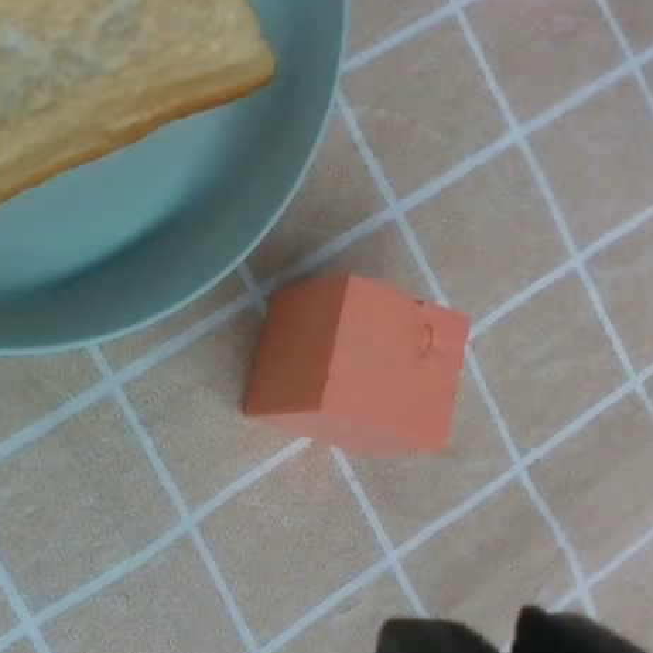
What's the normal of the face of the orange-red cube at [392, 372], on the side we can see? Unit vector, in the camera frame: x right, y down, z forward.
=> [0.55, -0.11, -0.82]
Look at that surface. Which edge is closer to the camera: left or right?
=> left
